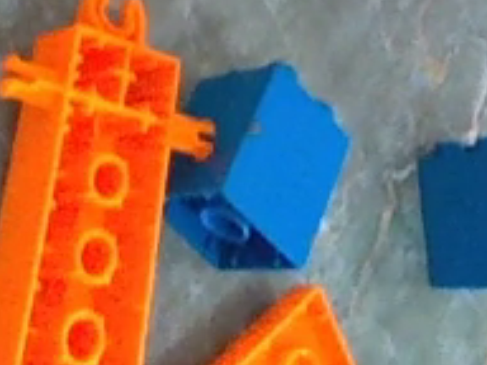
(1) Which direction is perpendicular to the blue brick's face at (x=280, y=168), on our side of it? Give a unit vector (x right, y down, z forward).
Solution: x=0.68, y=-0.07, z=-0.73
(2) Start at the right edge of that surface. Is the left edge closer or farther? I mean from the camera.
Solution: closer
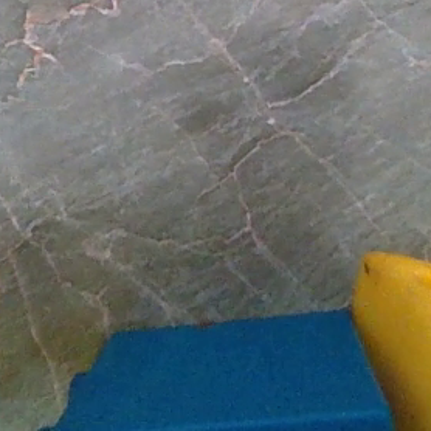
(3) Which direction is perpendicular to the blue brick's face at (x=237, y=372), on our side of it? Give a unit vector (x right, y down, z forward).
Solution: x=-0.12, y=-0.98, z=-0.18
